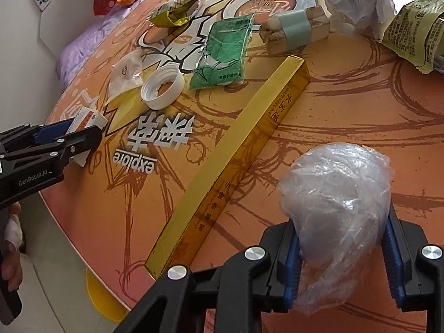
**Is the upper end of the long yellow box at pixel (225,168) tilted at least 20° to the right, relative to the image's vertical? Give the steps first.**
Ends: upper (304,61); lower (160,282)
Result: yes

